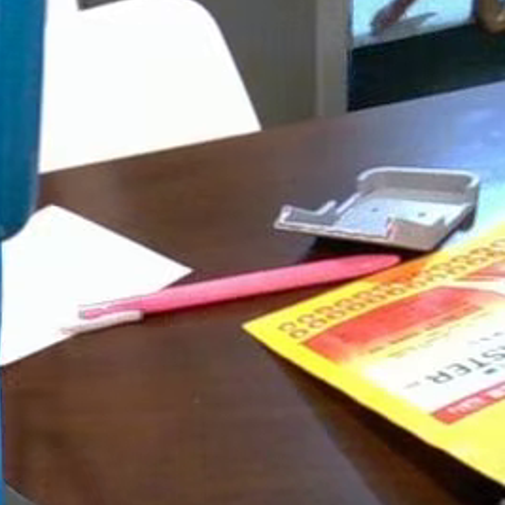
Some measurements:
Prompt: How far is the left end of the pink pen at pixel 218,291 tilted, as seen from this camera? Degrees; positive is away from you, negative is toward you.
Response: -1

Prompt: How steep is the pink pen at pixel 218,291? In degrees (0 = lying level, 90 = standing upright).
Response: 1°

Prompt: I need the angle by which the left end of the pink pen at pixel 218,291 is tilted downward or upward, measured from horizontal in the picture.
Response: Down by 11°

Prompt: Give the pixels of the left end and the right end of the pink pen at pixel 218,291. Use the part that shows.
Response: 63,321 and 399,256

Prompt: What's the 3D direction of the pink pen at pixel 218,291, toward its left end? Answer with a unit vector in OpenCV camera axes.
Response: [-0.98, 0.18, -0.07]

